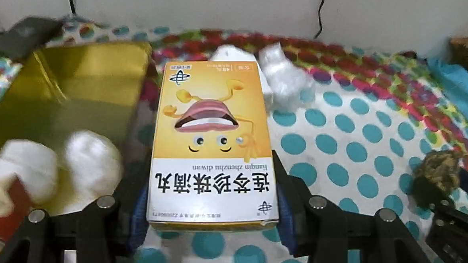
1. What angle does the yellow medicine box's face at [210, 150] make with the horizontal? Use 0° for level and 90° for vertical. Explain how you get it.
Normal (right, down, forward): [0.06, -0.49, -0.87]
Up: [0.09, -0.58, -0.81]
Result: 6°
